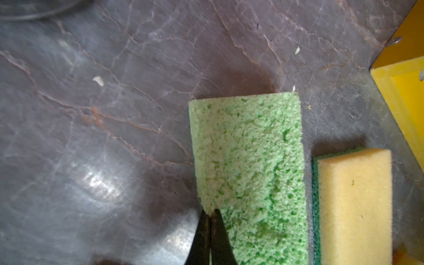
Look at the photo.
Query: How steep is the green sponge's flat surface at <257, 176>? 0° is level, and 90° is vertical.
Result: 7 degrees
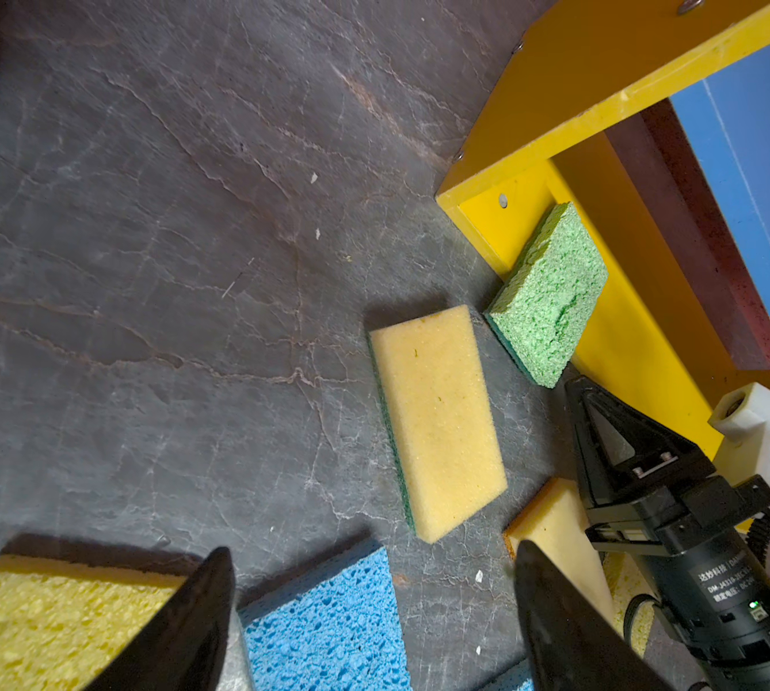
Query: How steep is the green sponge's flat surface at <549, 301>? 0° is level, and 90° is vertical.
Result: 6 degrees
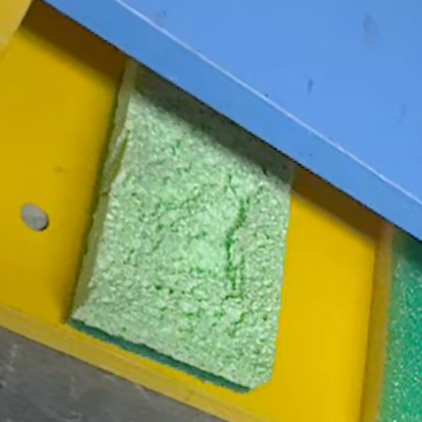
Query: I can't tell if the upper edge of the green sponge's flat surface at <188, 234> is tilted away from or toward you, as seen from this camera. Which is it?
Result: Away from me
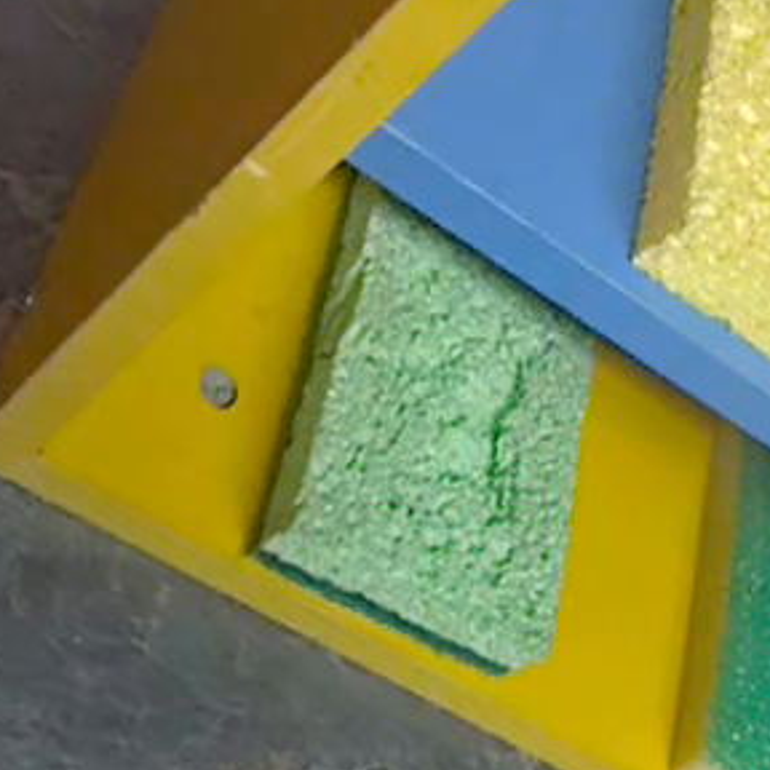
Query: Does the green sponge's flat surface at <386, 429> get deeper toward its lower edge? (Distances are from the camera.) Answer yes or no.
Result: No
